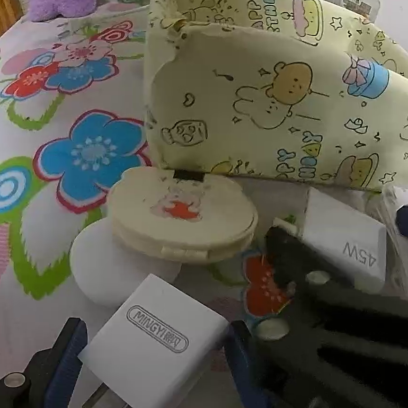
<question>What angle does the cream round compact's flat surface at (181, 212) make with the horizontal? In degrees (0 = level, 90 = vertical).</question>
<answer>21 degrees</answer>
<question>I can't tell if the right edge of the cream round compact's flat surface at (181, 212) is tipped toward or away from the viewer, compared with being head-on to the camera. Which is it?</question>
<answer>away</answer>
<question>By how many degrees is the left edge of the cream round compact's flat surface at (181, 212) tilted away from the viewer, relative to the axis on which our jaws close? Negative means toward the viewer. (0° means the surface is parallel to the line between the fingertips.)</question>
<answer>-2</answer>
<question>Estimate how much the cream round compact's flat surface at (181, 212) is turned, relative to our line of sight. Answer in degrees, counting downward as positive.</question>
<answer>-54</answer>
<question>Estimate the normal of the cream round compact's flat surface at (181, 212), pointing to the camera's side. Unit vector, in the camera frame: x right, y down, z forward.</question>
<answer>[0.15, -0.82, -0.55]</answer>
